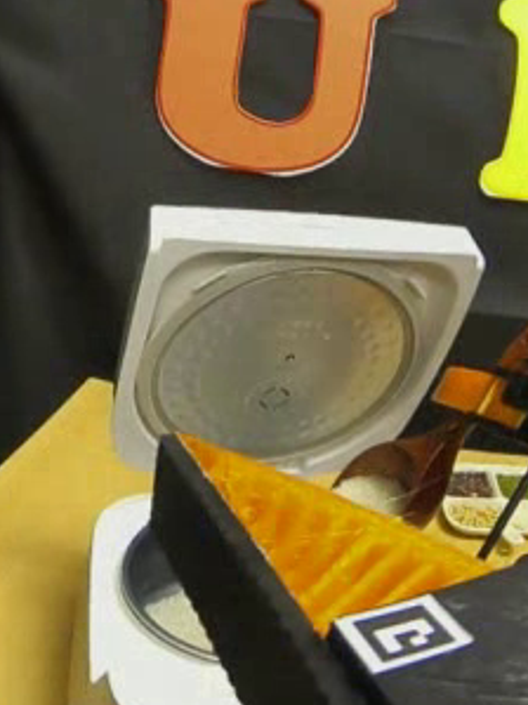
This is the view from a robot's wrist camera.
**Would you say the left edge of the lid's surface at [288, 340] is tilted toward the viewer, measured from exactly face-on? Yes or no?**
yes

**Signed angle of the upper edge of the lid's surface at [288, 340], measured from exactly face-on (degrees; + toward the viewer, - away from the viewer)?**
41

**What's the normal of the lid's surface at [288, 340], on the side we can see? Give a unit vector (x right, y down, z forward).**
(0.17, 0.66, -0.74)

